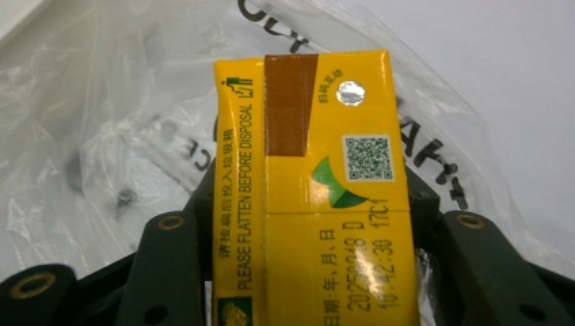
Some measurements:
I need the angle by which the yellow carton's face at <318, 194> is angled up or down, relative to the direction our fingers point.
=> 31 degrees up
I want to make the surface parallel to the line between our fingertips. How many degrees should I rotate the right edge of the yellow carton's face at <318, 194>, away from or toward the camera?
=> Turn it 2 degrees away from the camera
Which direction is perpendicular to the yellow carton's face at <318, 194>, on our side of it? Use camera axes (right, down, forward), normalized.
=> (-0.03, -0.23, -0.97)
